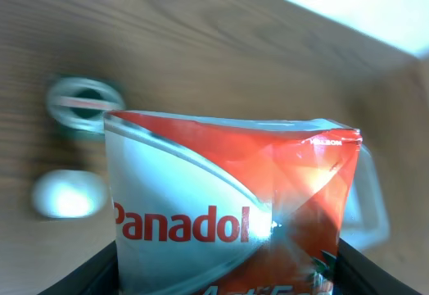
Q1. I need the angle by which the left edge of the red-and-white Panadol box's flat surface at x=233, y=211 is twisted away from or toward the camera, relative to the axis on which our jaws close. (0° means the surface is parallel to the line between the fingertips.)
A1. Toward by 7 degrees.

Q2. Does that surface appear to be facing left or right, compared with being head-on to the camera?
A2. Right.

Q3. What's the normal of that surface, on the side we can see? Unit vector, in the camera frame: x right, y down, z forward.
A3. [0.10, 0.06, -0.99]

